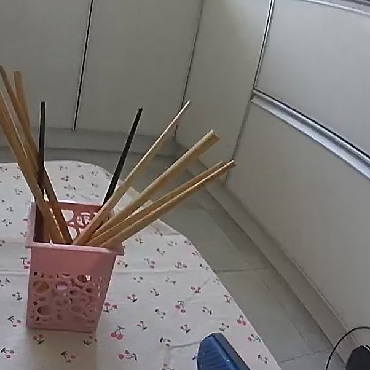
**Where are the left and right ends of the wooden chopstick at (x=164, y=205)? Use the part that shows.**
(x=95, y=250) and (x=232, y=159)

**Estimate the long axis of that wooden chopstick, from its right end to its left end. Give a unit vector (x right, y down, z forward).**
x=-0.77, y=0.51, z=0.39

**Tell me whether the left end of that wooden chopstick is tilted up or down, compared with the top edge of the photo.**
Down

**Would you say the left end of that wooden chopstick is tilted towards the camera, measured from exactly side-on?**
No

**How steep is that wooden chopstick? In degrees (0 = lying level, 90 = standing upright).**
55°

